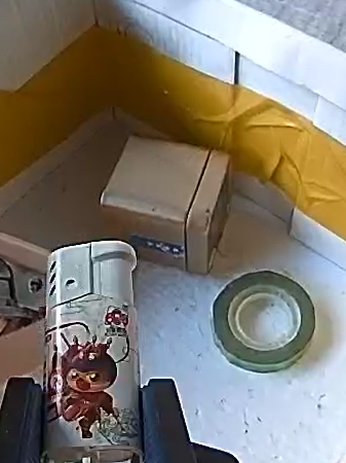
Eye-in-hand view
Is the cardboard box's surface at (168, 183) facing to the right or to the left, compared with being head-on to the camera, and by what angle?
left by 4°

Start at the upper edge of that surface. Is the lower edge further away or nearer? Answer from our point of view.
nearer

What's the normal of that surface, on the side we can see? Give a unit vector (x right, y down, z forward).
[-0.05, -0.54, -0.84]

